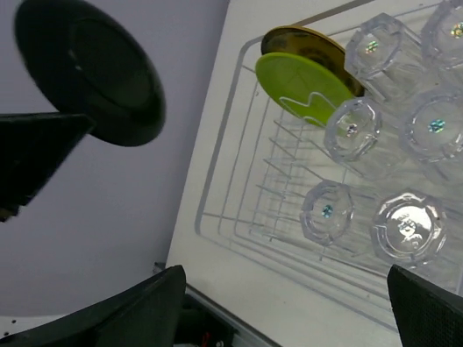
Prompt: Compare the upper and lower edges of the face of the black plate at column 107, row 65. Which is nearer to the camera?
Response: lower

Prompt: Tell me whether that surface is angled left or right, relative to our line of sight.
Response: right

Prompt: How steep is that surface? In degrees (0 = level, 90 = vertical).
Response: 78 degrees

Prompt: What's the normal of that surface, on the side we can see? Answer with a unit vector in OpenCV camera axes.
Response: (0.72, -0.26, -0.65)

